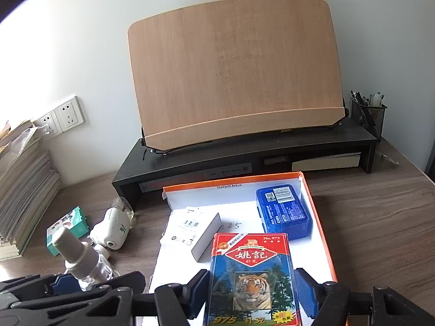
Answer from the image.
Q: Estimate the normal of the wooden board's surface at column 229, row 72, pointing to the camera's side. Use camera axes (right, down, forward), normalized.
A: (-0.05, 0.25, -0.97)
